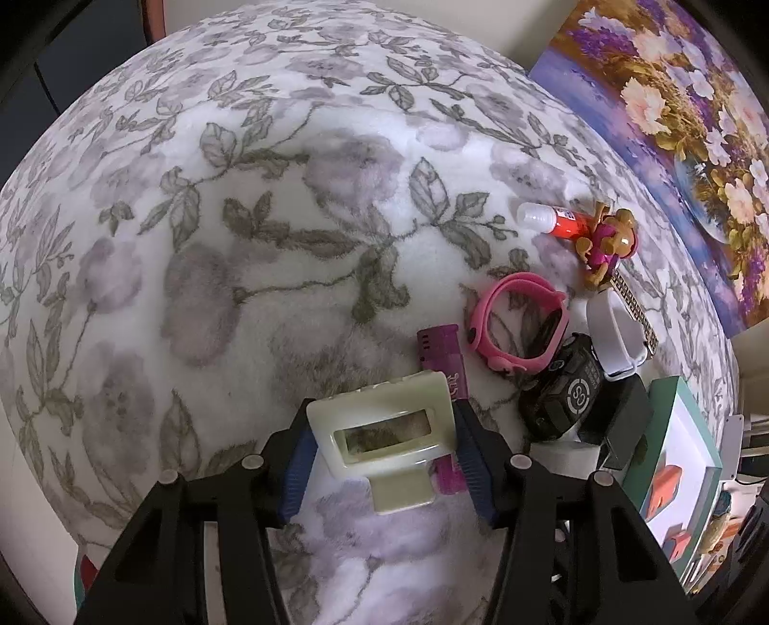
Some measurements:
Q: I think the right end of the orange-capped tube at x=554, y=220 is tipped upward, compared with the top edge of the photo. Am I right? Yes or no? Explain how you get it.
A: Ends: right x=590, y=229; left x=516, y=213
Result: no
